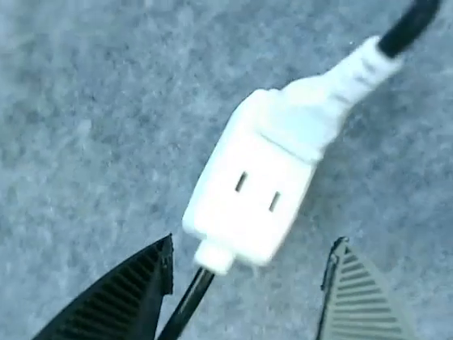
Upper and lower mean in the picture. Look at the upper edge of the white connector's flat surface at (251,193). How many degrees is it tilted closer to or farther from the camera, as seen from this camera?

Closer by 4°.

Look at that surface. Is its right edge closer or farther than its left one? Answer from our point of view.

Farther.

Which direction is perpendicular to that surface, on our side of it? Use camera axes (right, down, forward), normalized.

[0.19, 0.01, -0.98]

